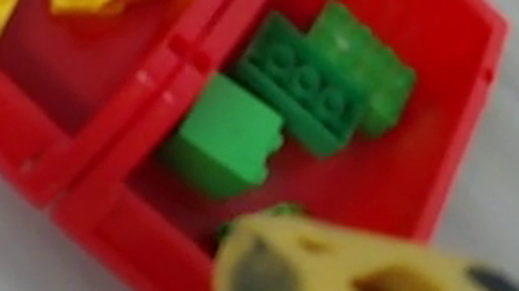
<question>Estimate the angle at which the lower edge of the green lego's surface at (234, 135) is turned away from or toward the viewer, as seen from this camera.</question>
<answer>toward by 16 deg</answer>
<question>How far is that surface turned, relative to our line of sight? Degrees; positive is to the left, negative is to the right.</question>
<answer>-28</answer>
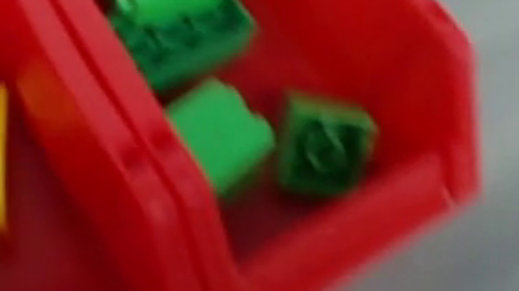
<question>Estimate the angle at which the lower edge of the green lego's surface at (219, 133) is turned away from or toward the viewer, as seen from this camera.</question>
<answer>toward by 30 deg</answer>
